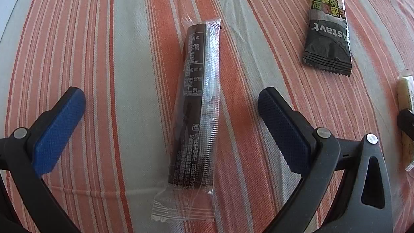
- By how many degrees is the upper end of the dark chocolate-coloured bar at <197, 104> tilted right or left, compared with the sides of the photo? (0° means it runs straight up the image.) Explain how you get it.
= Ends: upper <201, 17>; lower <188, 188>
Result: Right by 4°.
